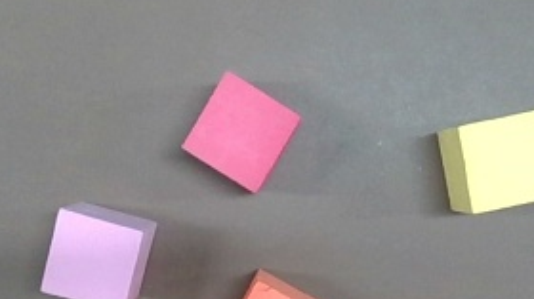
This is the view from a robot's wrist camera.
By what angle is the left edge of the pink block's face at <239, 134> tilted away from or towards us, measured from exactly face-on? 6 degrees away
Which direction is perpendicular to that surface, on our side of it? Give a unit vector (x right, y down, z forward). [-0.07, -0.02, -1.00]
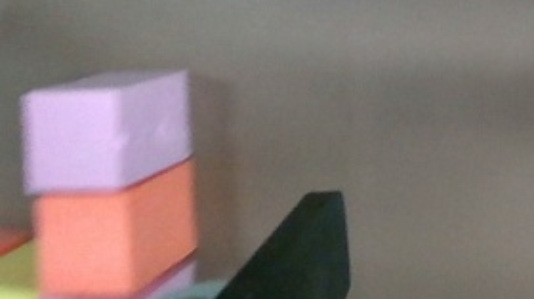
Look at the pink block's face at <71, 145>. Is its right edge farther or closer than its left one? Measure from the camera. Closer
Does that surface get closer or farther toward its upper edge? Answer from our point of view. Closer
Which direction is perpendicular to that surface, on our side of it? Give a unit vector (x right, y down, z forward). [-0.48, 0.27, -0.83]
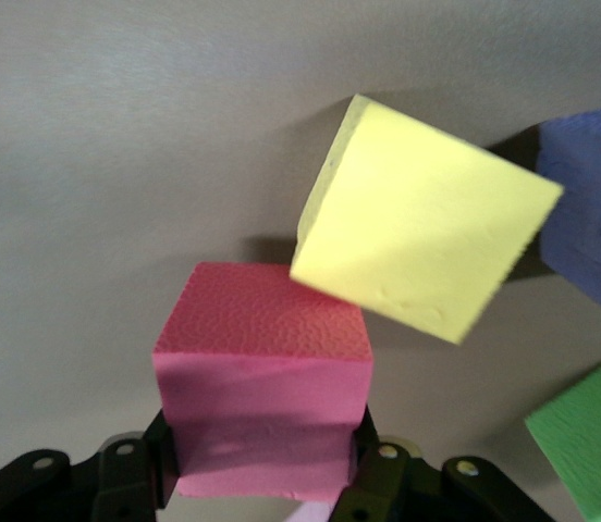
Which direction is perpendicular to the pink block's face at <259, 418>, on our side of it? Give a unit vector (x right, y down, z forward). [0.00, 0.43, -0.90]
